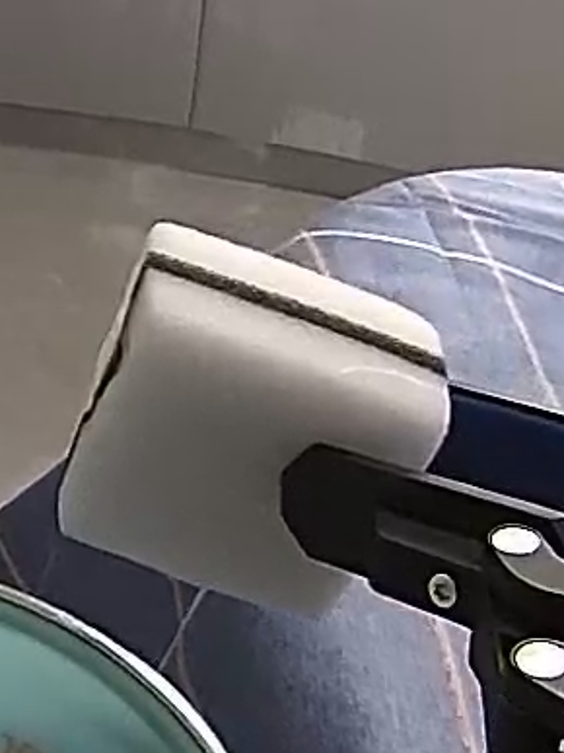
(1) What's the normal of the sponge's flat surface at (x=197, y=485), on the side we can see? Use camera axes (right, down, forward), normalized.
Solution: x=0.00, y=0.64, z=-0.77
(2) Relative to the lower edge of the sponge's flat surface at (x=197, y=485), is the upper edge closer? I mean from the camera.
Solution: yes
